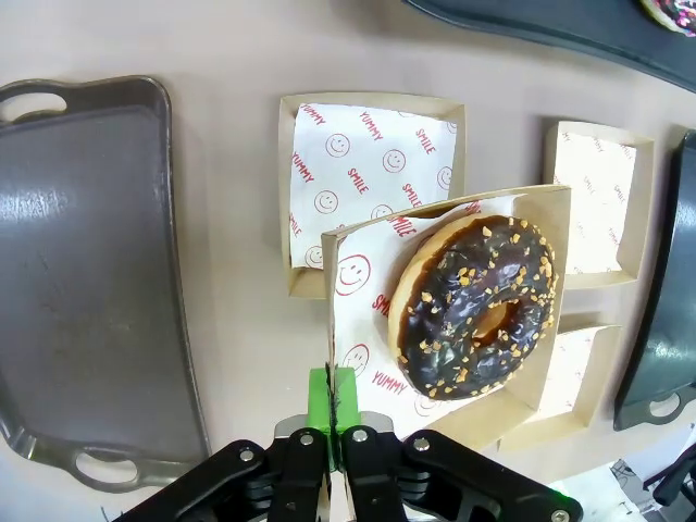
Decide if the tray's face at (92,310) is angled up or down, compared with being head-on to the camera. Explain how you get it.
Normal (right, down, forward): x=0.14, y=0.28, z=-0.95
Result: down

